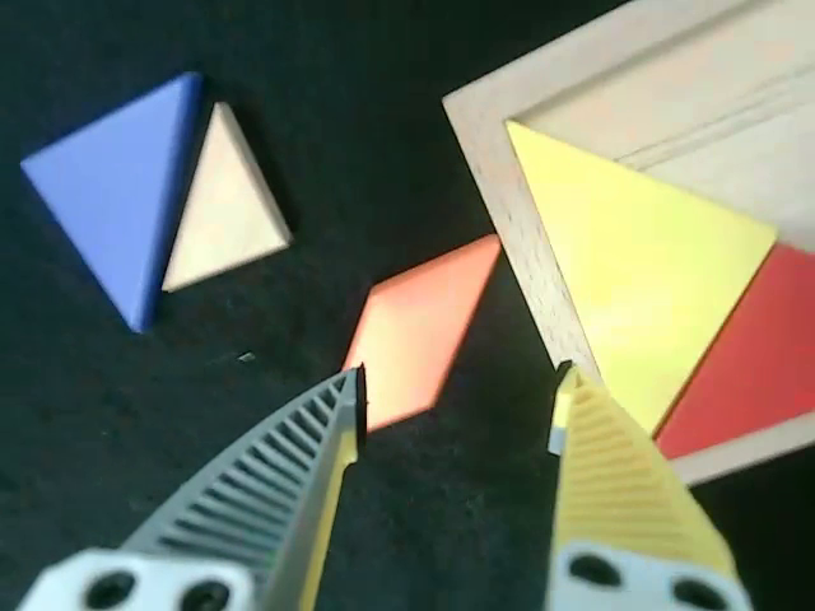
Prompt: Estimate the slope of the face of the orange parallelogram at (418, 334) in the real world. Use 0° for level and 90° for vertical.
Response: 1°

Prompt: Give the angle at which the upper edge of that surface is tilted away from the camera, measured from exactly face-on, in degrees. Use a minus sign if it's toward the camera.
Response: -26

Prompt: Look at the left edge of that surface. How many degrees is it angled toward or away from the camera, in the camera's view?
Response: toward by 1°

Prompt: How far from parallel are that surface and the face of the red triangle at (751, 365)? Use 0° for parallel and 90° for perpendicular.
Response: 0°

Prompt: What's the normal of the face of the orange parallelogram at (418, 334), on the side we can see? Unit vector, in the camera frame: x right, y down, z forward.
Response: x=0.00, y=0.39, z=-0.92

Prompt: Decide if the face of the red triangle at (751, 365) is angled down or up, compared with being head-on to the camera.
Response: down

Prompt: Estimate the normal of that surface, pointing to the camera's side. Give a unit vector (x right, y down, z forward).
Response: x=0.01, y=0.39, z=-0.92

